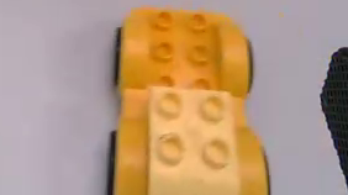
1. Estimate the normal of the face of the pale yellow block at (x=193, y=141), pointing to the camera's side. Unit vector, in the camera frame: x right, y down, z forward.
[0.10, -0.41, -0.91]
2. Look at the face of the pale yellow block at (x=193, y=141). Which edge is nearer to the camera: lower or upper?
Lower
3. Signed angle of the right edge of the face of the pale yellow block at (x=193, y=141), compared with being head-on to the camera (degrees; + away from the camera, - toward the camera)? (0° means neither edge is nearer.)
8
